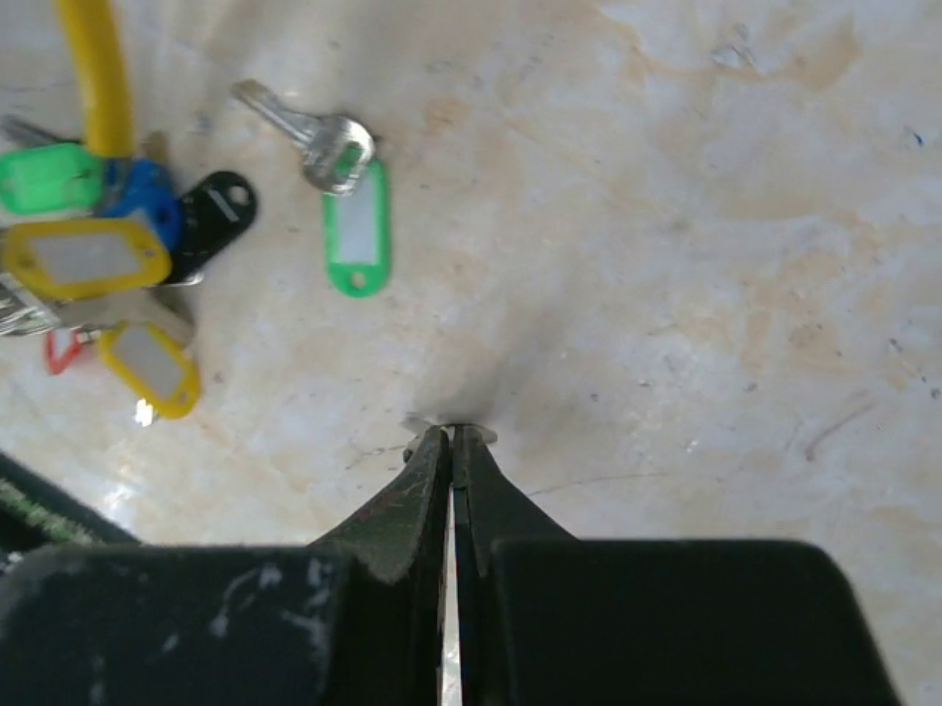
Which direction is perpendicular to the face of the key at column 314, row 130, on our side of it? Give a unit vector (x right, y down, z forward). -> x=-0.20, y=0.12, z=-0.97
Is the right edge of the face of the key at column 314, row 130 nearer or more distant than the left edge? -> nearer
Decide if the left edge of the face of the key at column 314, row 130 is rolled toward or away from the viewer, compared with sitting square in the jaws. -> away from the viewer
